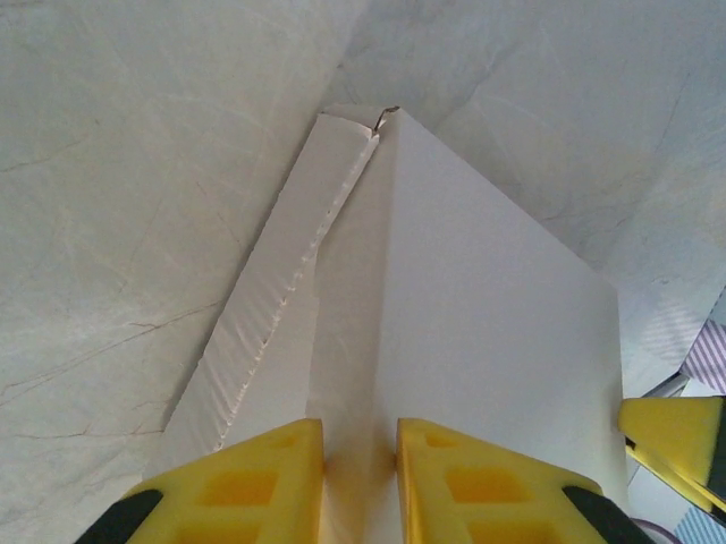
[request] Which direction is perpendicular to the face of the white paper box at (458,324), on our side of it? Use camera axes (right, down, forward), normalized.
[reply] [0.71, -0.08, -0.70]
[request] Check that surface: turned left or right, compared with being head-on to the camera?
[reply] Right
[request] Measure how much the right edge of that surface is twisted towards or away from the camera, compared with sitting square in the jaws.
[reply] 44 deg away from the camera
